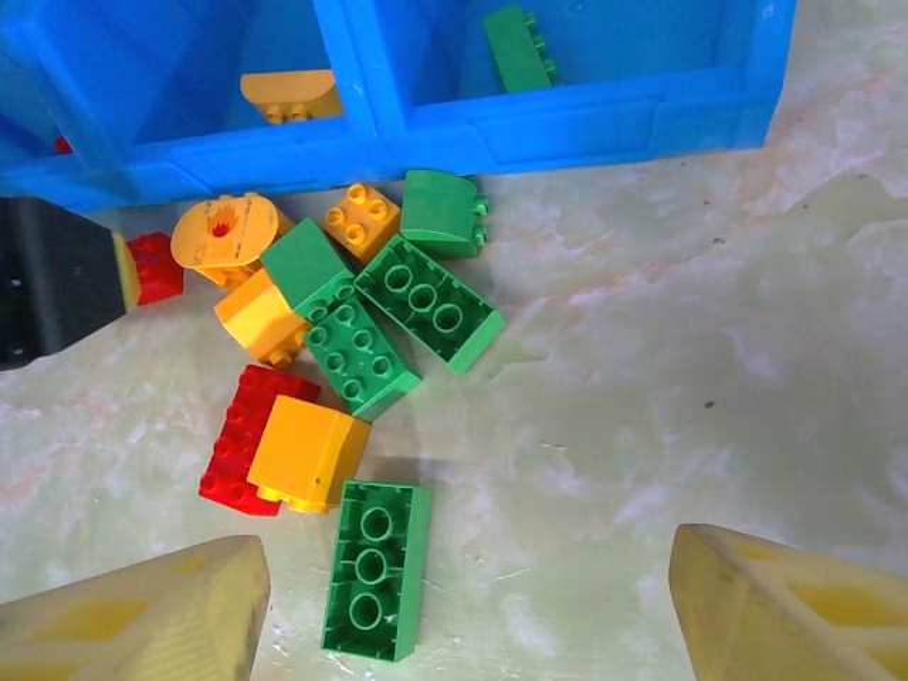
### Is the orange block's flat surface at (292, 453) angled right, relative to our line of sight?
No

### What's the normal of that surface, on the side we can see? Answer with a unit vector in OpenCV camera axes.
(-0.25, -0.32, -0.91)

